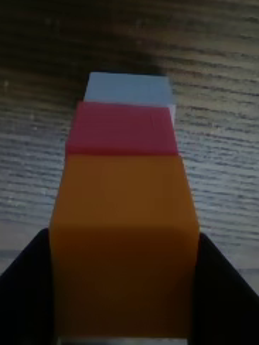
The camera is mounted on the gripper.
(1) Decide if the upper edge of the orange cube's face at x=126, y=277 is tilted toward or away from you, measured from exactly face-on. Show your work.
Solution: Normal (right, down, forward): (-0.02, 0.34, -0.94)
Result: toward me
